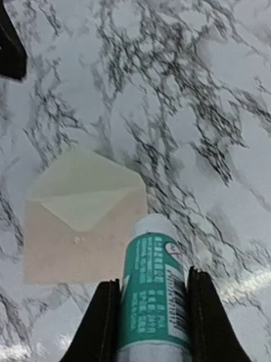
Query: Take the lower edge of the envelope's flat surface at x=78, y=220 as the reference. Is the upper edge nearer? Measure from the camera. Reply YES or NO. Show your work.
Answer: Normal (right, down, forward): (-0.18, -0.36, -0.91)
Result: NO
